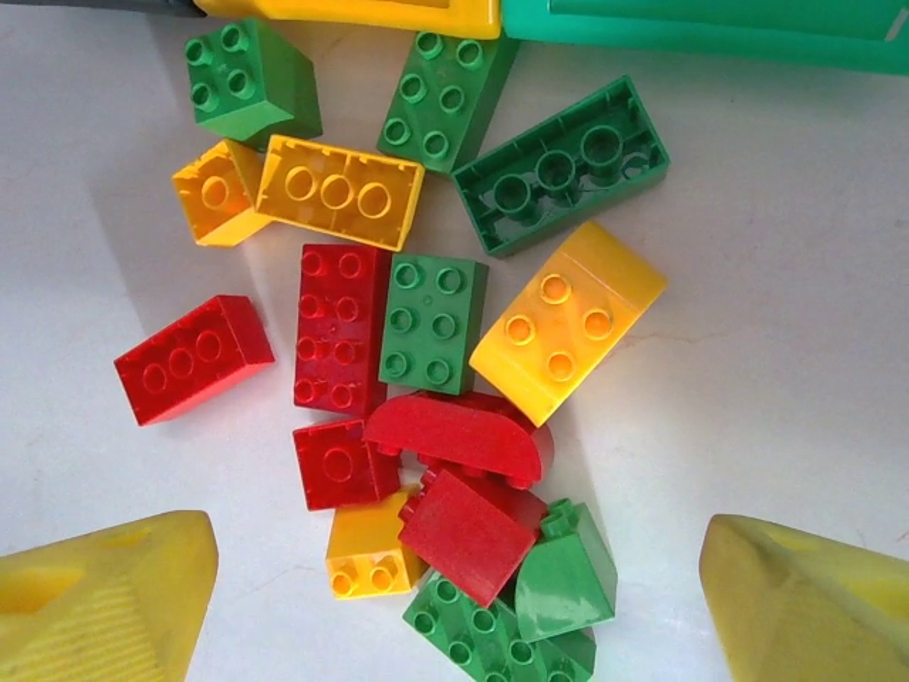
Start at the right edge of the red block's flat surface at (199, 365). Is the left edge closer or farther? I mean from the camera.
Farther
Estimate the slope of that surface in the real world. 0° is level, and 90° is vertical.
4°
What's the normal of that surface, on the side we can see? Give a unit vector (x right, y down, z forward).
[-0.34, -0.02, -0.94]
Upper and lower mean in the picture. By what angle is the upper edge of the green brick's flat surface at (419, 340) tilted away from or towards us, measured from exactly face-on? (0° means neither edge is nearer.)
Towards by 2°
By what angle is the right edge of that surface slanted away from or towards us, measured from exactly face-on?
Towards by 20°
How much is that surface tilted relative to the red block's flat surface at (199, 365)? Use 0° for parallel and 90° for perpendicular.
5°
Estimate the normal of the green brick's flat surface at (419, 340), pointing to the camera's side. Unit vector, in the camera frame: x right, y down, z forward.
[-0.29, 0.04, -0.96]
